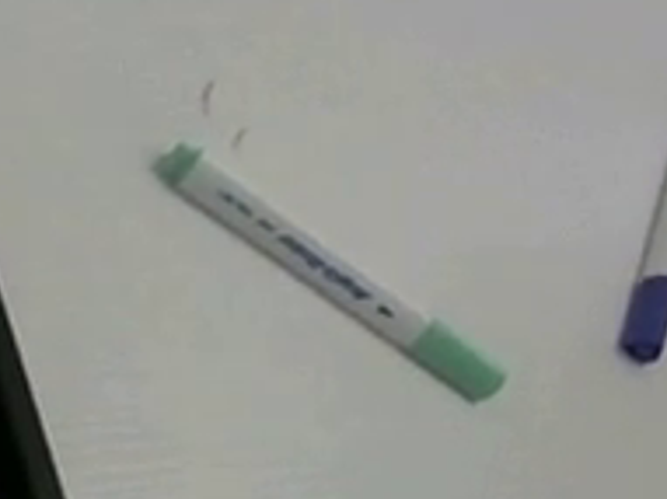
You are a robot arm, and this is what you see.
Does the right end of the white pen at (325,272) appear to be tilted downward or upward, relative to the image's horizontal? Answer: downward
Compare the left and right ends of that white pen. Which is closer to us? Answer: the left end
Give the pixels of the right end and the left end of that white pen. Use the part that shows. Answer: (495,392) and (161,157)
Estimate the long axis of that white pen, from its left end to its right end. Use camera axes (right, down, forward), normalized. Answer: [0.78, 0.58, 0.24]
